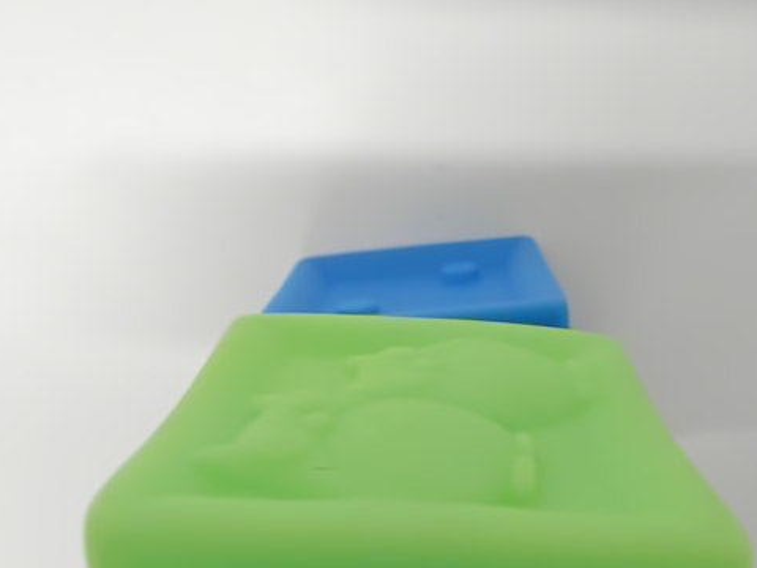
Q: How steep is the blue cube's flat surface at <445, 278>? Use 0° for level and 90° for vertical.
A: 86 degrees
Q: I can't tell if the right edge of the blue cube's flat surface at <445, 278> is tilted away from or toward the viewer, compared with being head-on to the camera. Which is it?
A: toward
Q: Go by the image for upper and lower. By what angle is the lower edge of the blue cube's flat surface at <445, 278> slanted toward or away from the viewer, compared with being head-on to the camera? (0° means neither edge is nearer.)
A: 73 degrees toward
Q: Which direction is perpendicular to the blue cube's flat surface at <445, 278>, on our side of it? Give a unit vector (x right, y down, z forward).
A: (-0.12, -0.95, -0.29)
